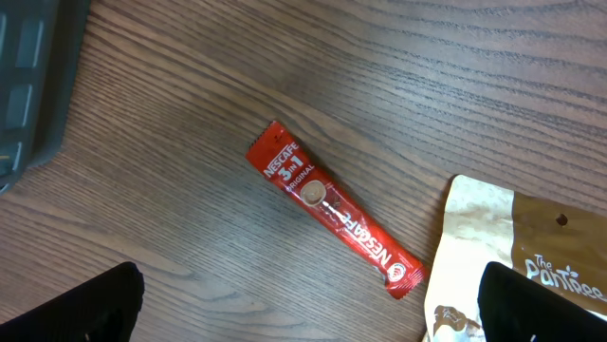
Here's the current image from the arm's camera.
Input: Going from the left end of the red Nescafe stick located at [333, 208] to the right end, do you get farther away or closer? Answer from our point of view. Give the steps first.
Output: Ends: right [419, 283]; left [256, 139]
Axis, left to right (right, down, forward): [0.75, 0.66, 0.11]
Result: Farther away
